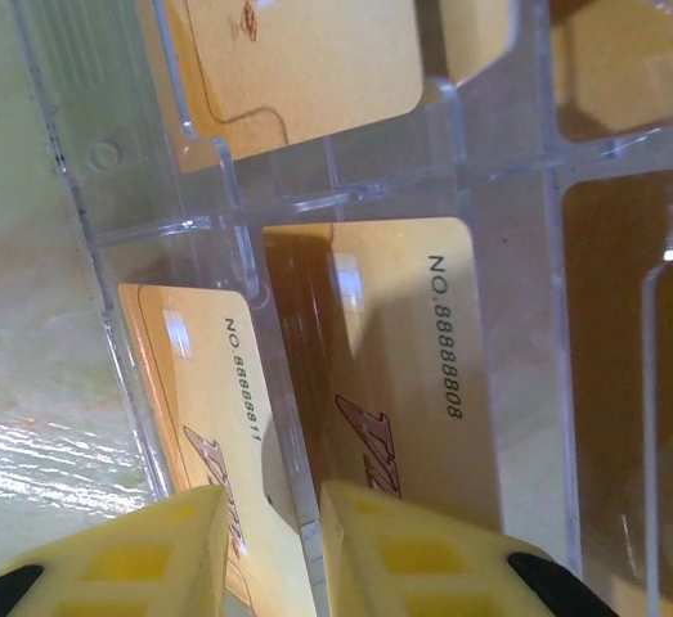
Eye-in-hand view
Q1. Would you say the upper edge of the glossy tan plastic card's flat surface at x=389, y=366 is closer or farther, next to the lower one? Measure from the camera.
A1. Closer

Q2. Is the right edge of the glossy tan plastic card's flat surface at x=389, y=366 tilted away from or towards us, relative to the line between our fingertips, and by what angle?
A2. Towards us by 53°

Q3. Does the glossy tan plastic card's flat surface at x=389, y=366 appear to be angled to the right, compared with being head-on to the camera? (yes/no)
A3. No

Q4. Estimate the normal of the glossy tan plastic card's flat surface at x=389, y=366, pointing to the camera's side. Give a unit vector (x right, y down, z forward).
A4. (-0.72, 0.29, -0.63)

